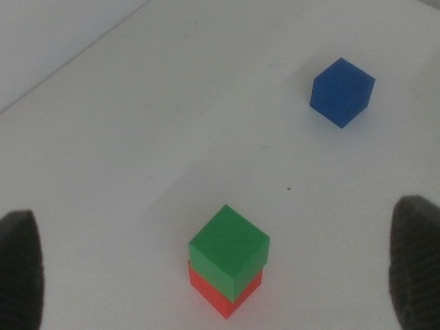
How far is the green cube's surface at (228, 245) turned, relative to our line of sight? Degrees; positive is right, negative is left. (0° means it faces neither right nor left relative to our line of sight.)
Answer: -3
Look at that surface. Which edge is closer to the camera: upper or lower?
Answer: lower
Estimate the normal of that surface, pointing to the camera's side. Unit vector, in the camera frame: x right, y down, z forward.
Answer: [-0.06, -0.51, -0.86]
